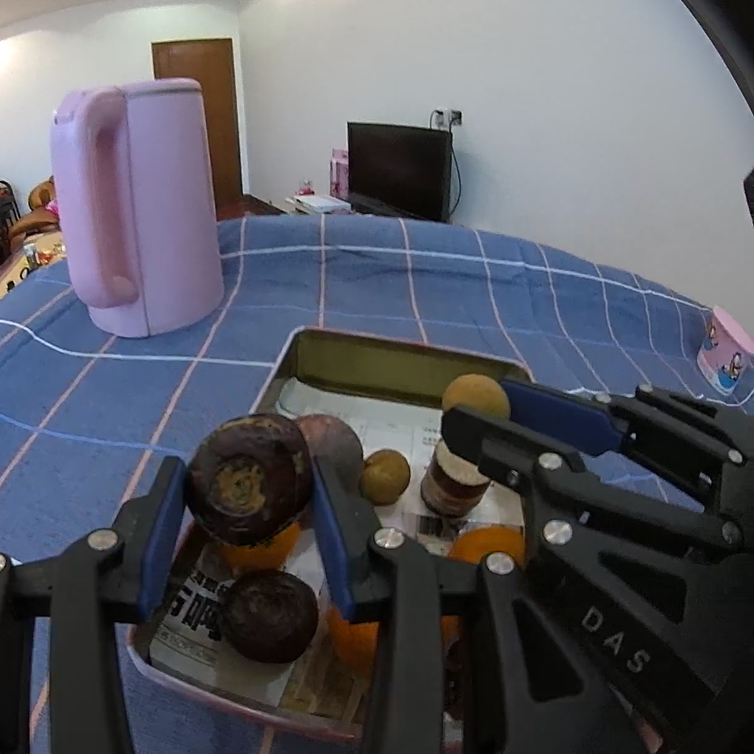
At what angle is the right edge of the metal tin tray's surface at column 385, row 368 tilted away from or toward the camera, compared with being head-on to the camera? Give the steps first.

Normal (right, down, forward): x=-0.10, y=0.62, z=-0.78
Result: 6° toward the camera

